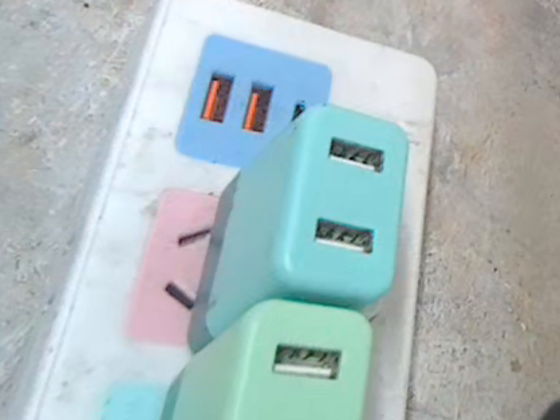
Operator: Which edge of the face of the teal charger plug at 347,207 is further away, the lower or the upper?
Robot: The upper edge.
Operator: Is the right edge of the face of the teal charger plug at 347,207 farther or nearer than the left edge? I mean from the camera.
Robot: Farther.
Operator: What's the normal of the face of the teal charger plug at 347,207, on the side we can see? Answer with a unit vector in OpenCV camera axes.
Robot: [0.35, -0.37, -0.86]
